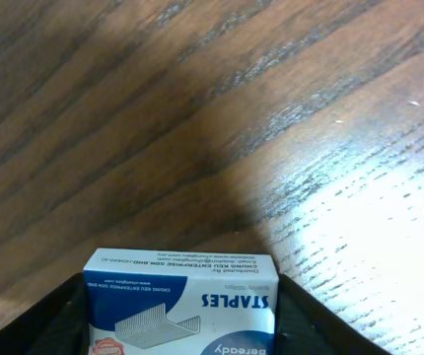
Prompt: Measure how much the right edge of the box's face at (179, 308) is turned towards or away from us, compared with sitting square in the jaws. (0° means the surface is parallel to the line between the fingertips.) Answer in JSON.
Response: {"direction": "towards", "degrees": 4}

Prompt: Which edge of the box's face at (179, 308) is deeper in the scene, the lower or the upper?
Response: lower

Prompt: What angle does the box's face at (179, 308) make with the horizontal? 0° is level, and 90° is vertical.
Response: 7°

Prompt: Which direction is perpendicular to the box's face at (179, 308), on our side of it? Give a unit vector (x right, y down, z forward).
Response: (0.03, 0.16, -0.99)

